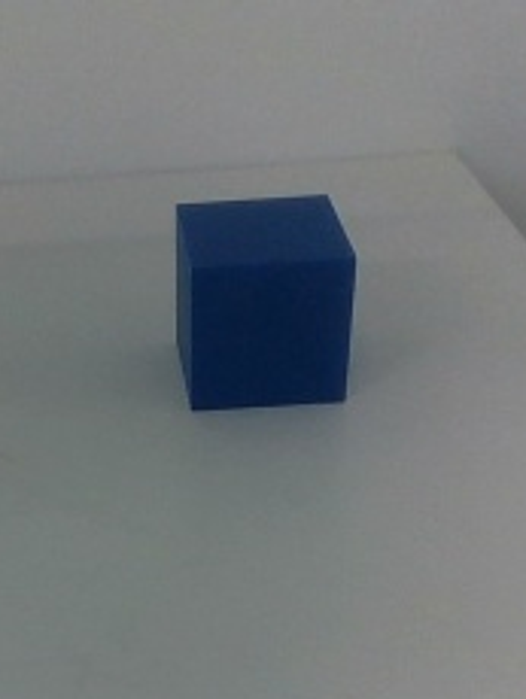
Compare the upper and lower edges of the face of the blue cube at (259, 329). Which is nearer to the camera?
The upper edge
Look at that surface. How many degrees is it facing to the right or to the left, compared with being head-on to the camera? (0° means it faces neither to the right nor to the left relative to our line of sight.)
To the right by 11°
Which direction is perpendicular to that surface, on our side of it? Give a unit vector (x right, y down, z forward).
[0.18, 0.47, -0.87]
